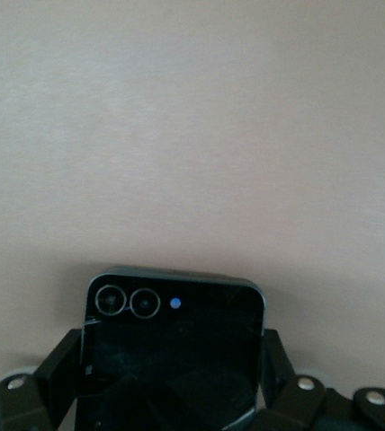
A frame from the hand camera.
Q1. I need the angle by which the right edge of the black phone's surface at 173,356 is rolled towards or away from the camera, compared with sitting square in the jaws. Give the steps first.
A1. Normal (right, down, forward): x=0.07, y=-0.02, z=-1.00
Line between the fingertips: x=1.00, y=-0.01, z=-0.01
Result: away from the camera by 5 deg

